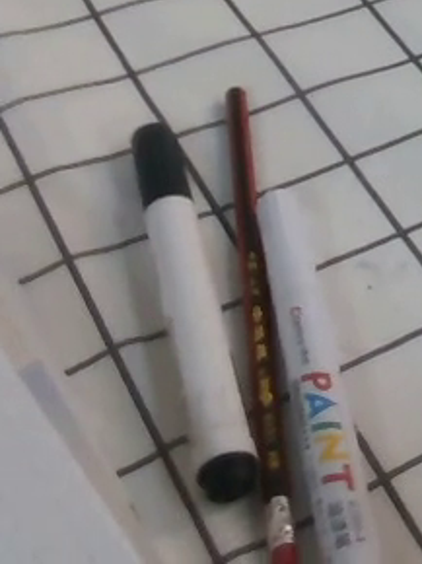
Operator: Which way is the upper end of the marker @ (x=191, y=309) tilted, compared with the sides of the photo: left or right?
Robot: Left
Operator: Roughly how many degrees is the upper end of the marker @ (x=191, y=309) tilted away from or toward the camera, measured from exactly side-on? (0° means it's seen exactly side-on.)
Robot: 41° away from the camera
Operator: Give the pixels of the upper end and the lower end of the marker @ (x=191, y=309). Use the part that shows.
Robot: (x=149, y=124) and (x=234, y=499)
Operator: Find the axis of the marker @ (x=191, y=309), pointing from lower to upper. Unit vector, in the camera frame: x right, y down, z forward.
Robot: (-0.19, -0.73, 0.65)
